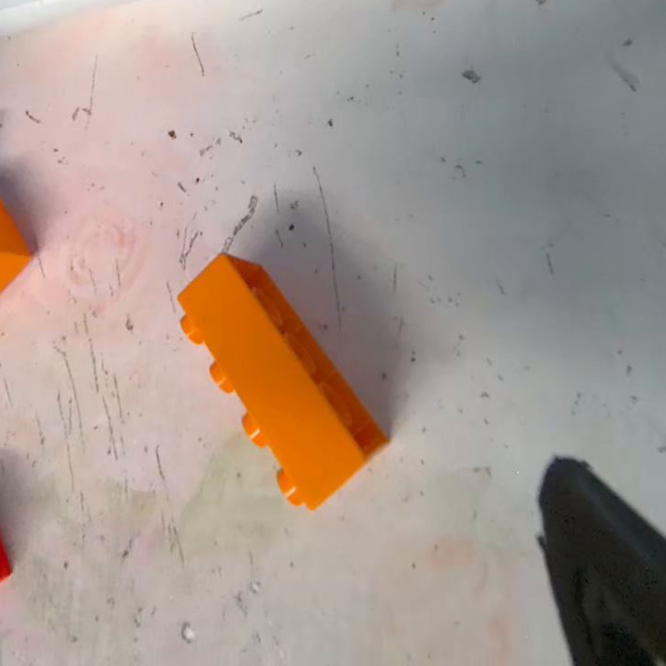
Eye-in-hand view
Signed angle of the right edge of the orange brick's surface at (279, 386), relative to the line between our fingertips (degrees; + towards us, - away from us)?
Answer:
21
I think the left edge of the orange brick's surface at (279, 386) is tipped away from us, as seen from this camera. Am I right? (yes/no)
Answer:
yes
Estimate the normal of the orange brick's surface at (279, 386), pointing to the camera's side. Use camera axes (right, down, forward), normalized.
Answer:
x=-0.23, y=-0.04, z=-0.97
